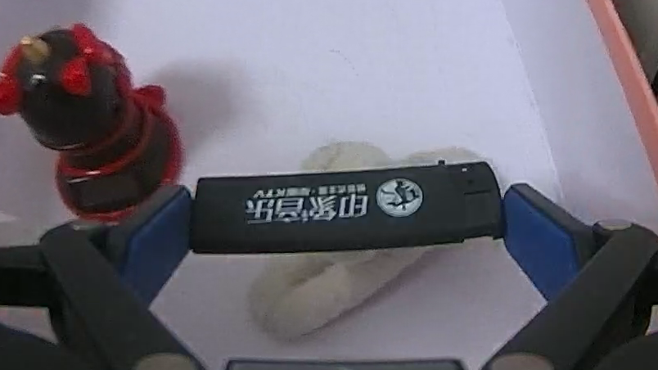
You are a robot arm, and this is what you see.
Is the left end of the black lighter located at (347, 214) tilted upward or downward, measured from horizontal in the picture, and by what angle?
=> 4 degrees down
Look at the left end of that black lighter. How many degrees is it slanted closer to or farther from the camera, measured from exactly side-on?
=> 1 degree farther
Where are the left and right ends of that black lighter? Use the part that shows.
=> (188, 220) and (506, 199)
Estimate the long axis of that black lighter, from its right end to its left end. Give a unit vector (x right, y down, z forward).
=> (-1.00, 0.06, 0.04)
